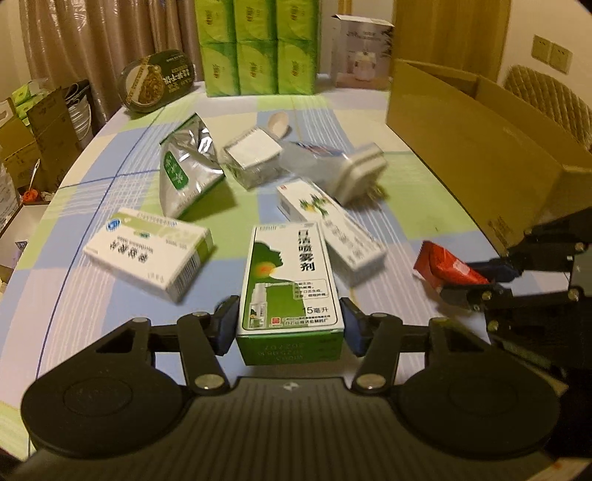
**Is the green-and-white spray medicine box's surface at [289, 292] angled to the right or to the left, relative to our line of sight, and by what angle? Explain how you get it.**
Normal (right, down, forward): (-0.08, -0.80, -0.59)
Result: 7° left

